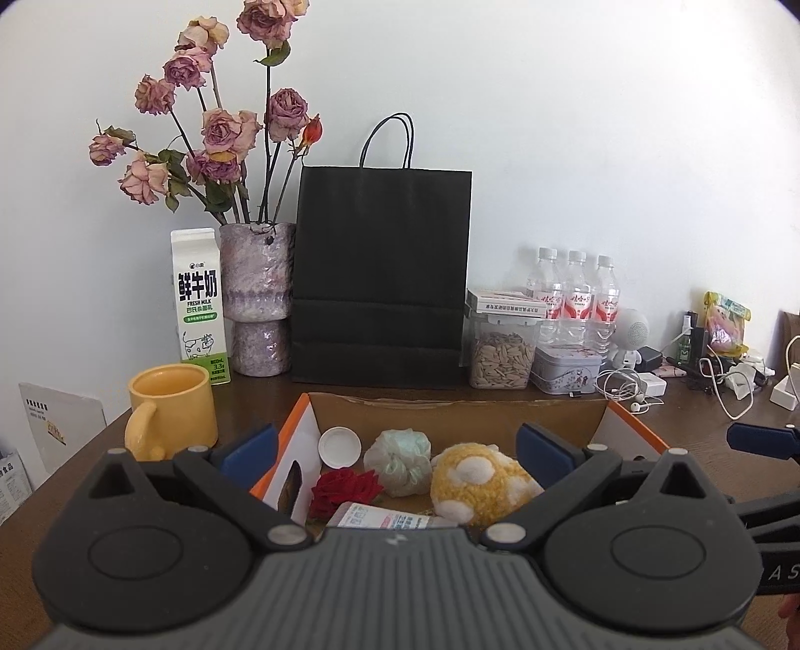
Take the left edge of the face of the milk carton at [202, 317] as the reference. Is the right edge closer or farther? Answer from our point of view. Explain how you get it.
Normal (right, down, forward): [0.63, 0.20, -0.75]
Result: farther

